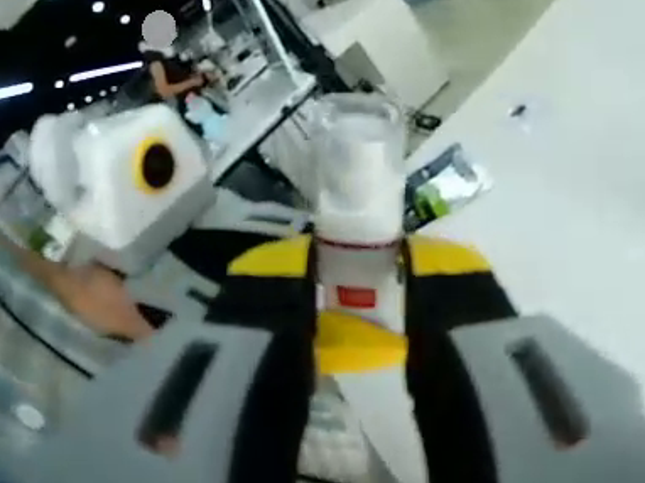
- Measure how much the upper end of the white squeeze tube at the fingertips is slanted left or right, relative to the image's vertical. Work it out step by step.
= Ends: upper (x=364, y=95); lower (x=357, y=332)
Result: 2° right.
